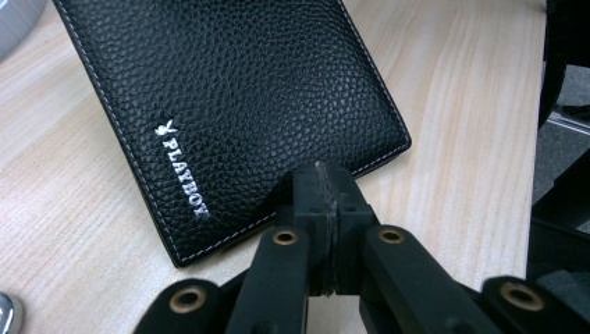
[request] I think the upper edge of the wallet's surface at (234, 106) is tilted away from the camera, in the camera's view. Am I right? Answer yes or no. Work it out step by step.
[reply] Normal (right, down, forward): [0.23, -0.13, -0.97]
Result: Yes
